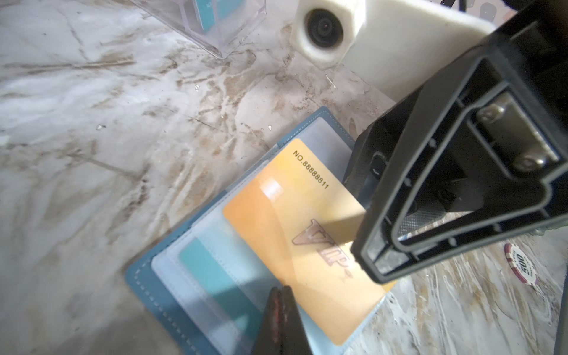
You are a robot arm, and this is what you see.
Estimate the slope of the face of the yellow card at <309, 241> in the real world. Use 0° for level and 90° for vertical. 27 degrees
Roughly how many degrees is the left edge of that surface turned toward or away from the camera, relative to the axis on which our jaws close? 1 degree toward the camera
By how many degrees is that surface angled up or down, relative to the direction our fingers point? 36 degrees up
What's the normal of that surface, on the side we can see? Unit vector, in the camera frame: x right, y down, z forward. (0.04, -0.21, -0.98)
